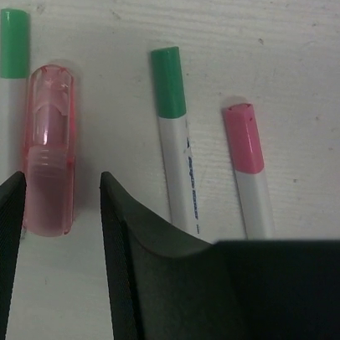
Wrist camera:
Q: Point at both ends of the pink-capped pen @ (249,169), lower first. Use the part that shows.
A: (261,238) and (237,104)
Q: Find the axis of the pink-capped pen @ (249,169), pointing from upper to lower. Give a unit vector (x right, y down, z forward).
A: x=0.20, y=0.90, z=0.38
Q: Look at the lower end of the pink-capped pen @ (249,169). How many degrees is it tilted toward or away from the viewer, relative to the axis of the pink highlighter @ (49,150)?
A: 11° away
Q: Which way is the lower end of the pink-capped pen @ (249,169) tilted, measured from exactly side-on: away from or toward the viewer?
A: away
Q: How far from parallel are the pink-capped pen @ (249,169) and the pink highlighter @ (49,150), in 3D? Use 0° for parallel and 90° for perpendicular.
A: 19°
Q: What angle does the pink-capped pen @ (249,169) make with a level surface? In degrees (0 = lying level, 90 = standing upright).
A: 0°
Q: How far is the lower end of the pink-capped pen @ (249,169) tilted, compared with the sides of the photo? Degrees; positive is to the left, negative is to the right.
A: -10
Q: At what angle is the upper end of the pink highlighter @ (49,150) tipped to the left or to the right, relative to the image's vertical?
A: 1° right
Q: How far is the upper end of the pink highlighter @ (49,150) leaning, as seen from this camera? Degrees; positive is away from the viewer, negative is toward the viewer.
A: -13
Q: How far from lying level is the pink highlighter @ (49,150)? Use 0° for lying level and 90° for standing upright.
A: 5°
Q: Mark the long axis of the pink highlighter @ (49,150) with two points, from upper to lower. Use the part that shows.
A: (51,64) and (47,236)
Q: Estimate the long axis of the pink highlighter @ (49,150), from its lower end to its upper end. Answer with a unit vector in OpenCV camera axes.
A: x=0.10, y=-0.96, z=-0.25
